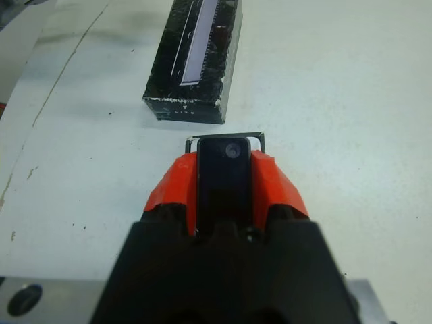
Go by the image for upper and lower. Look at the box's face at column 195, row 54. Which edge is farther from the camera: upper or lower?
Upper
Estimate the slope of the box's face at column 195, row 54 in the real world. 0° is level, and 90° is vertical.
1 degree
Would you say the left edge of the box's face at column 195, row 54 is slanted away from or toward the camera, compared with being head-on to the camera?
Away
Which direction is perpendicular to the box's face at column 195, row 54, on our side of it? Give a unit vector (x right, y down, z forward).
x=-0.13, y=-0.35, z=-0.93
